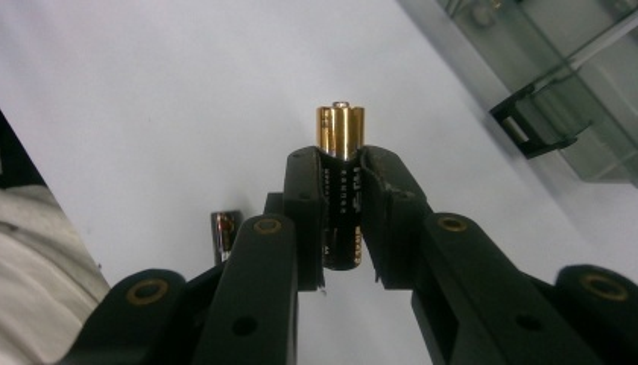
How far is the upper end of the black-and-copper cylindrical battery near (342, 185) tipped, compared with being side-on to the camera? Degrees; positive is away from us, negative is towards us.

-6

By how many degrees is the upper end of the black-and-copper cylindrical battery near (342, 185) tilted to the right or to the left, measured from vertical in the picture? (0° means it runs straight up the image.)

1° to the left.

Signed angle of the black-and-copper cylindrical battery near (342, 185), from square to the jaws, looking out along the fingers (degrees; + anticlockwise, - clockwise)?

2

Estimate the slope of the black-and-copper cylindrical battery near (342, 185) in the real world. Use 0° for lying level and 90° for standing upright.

5°.

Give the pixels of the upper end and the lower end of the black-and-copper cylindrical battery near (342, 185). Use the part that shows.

(340, 102) and (344, 269)

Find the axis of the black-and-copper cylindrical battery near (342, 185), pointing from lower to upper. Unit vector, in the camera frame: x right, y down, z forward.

(-0.03, -1.00, -0.08)

